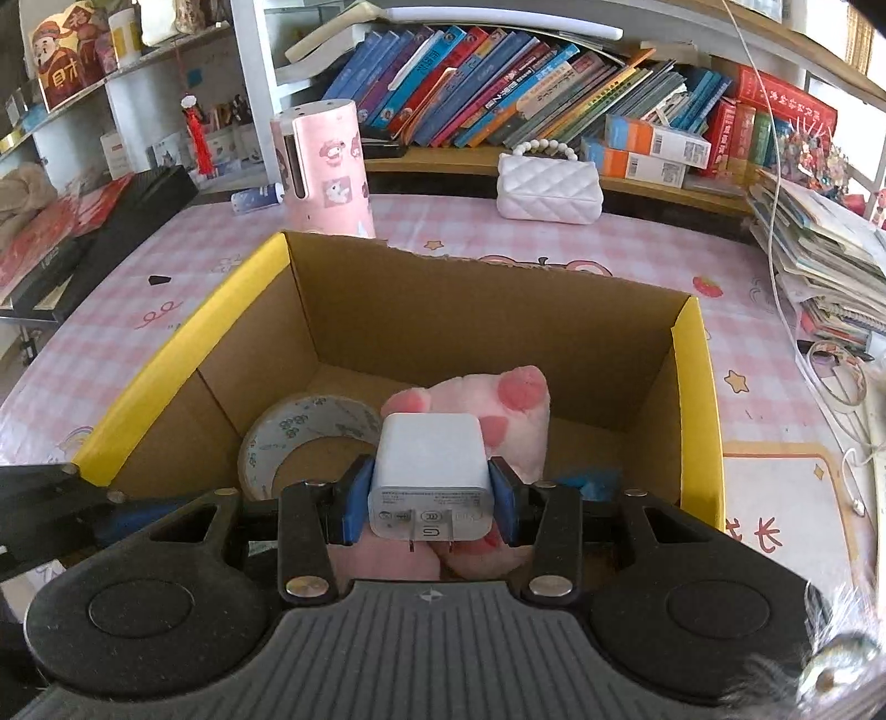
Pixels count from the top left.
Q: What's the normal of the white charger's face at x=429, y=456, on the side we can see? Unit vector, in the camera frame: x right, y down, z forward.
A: x=0.01, y=-0.91, z=-0.42
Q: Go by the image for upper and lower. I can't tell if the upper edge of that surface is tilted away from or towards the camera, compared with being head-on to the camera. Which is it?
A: Away from the camera
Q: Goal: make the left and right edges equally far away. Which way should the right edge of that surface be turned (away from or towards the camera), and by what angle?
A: 0°
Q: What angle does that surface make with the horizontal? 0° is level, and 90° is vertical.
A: 21°
